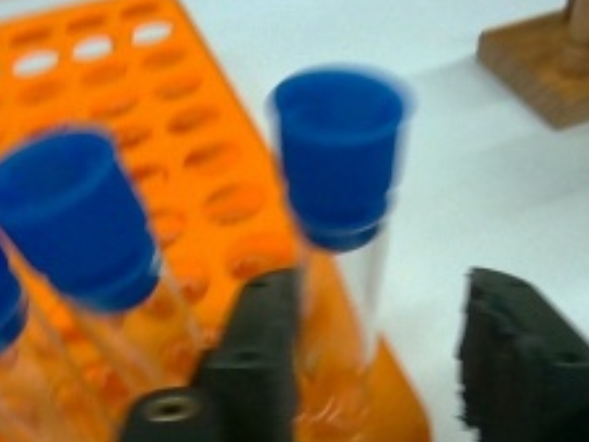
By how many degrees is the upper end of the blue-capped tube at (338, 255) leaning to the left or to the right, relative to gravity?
2° right
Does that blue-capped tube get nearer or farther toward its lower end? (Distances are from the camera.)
Farther
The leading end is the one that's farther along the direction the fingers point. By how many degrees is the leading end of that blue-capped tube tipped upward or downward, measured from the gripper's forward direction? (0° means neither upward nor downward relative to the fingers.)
53° down
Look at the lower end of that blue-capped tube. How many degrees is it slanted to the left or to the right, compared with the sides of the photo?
1° right
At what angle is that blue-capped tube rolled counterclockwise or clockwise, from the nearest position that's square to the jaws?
1° CCW
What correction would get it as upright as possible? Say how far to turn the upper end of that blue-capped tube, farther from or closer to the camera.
Turn it 3° farther from the camera
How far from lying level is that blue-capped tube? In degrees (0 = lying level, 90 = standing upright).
86°
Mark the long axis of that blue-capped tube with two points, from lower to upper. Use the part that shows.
(340, 432) and (336, 69)
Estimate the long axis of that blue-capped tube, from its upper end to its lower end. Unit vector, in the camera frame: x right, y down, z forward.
x=0.07, y=0.68, z=0.73
